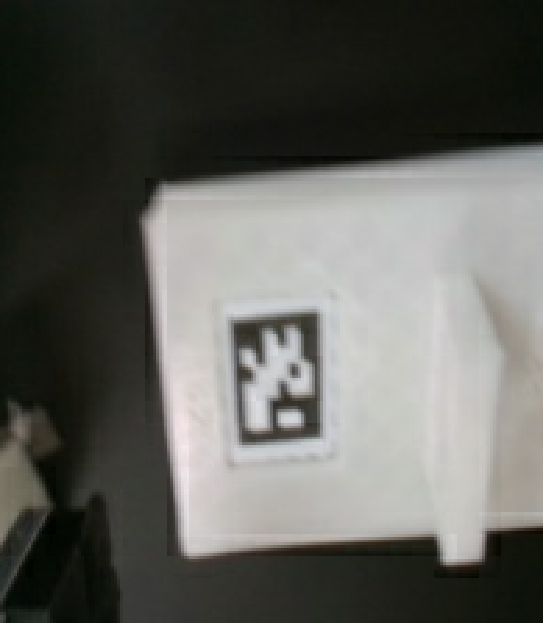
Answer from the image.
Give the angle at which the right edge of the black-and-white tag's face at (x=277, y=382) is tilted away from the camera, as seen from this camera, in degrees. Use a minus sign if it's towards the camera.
-4
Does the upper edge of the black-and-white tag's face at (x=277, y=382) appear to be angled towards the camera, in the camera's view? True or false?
true
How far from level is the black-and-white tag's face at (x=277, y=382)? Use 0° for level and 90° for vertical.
1°
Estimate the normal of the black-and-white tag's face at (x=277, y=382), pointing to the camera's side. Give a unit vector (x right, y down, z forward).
[-0.07, 0.45, -0.89]
